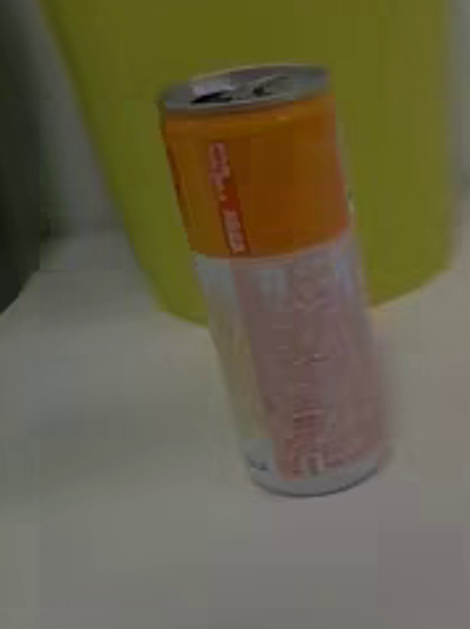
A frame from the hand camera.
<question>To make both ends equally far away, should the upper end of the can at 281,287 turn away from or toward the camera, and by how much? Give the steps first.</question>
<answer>Ends: upper 236,68; lower 325,493
Axis, lower to upper (right, down, forward): (-0.20, -0.90, -0.39)
Result: turn it away from the camera by 23 degrees</answer>
